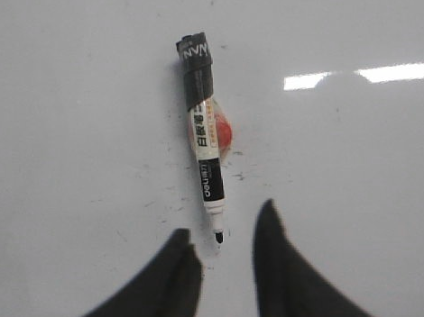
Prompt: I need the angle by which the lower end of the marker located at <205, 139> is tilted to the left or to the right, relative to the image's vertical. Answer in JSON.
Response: {"direction": "right", "degrees": 8}

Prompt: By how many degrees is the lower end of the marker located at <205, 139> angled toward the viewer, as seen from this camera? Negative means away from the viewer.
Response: -4

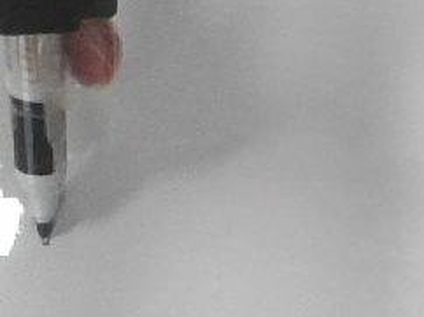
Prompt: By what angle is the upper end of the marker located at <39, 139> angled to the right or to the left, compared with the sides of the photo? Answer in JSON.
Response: {"direction": "left", "degrees": 5}

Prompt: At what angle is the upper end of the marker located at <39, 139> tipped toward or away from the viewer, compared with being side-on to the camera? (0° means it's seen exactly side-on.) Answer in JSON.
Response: {"direction": "toward", "degrees": 42}

